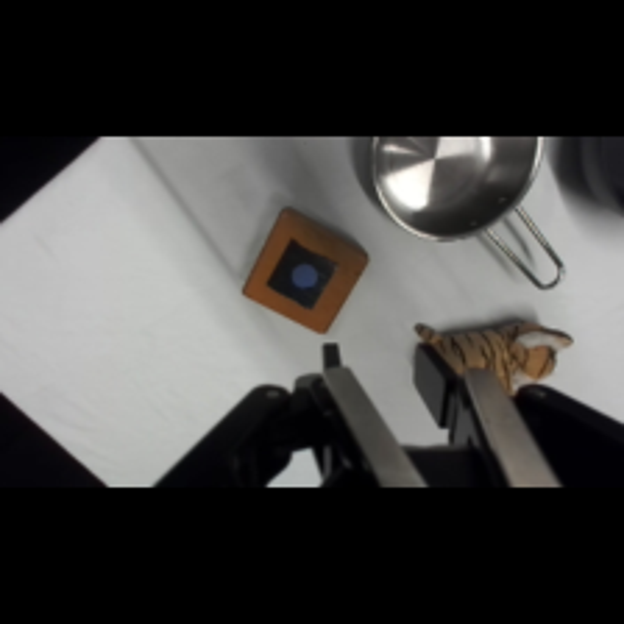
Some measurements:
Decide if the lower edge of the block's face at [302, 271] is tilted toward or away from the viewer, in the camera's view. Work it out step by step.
Normal (right, down, forward): (0.00, 0.31, -0.95)
Result: away from the viewer
